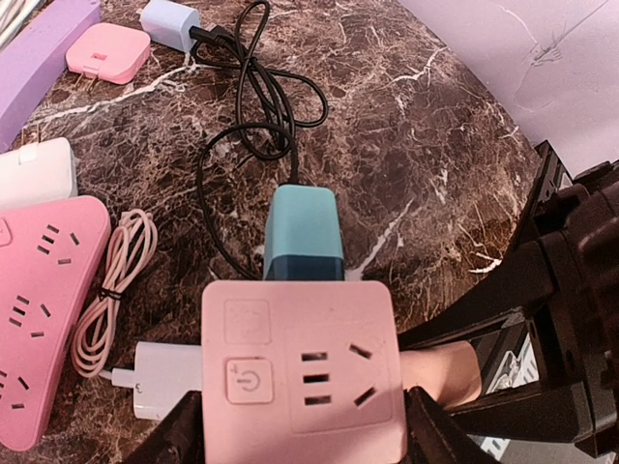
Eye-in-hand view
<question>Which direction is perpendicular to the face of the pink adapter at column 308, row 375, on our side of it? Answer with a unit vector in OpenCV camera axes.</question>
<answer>(0.26, -0.45, -0.85)</answer>
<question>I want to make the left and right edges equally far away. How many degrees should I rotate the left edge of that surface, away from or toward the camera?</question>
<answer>Turn it 15 degrees away from the camera</answer>
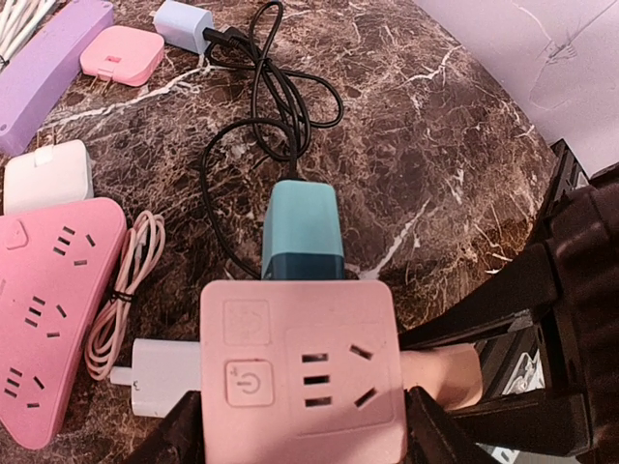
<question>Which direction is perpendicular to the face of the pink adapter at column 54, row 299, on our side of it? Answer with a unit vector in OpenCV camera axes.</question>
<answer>(0.47, -0.28, -0.83)</answer>
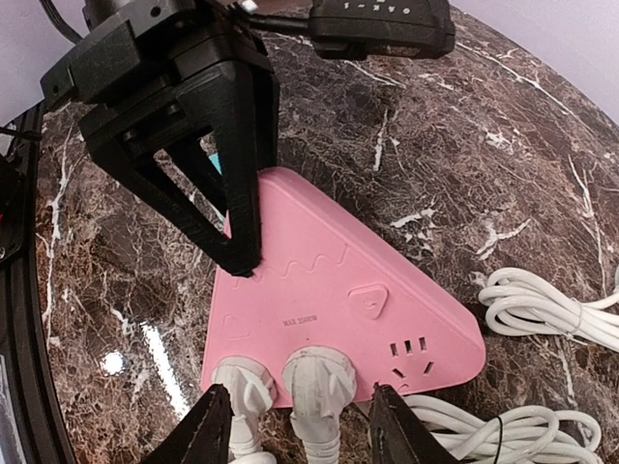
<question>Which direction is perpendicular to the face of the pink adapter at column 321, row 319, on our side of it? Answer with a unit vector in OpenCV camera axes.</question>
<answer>(-0.18, 0.26, -0.95)</answer>
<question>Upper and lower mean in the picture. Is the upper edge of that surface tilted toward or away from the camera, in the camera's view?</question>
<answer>Toward</answer>
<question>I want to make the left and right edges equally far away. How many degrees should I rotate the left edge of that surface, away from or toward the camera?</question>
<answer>Turn it 10 degrees toward the camera</answer>
